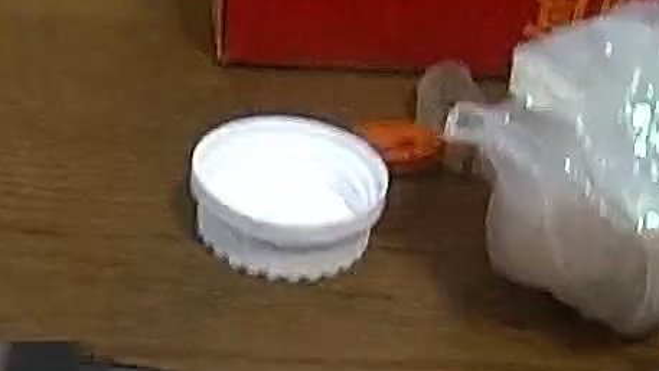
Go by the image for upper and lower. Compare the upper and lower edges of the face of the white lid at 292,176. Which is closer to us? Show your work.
Normal (right, down, forward): (0.15, -0.81, -0.57)
Result: The lower edge
